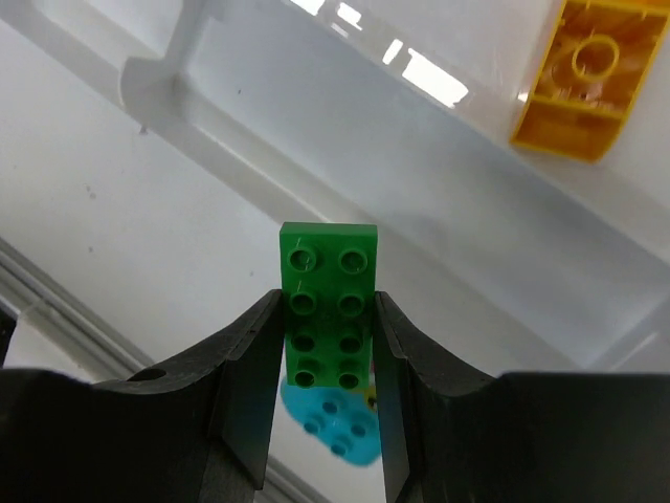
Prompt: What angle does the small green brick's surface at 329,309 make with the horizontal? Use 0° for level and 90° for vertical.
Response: 15 degrees

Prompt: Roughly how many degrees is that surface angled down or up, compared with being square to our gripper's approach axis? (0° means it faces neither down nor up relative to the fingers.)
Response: 31 degrees up

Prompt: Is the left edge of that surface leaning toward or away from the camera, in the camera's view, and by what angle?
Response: 5 degrees away

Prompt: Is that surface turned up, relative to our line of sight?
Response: no

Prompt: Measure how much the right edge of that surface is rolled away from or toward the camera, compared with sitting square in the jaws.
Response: 2 degrees toward

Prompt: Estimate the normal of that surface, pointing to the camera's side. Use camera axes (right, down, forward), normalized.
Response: x=-0.07, y=0.32, z=-0.94

